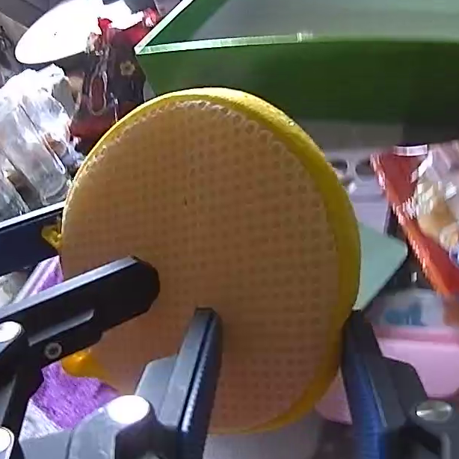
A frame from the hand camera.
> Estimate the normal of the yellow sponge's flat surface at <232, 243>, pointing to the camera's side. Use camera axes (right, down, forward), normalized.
(-0.45, 0.10, -0.89)
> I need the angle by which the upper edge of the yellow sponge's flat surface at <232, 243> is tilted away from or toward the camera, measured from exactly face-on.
8° toward
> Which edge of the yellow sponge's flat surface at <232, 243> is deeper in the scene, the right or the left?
Left
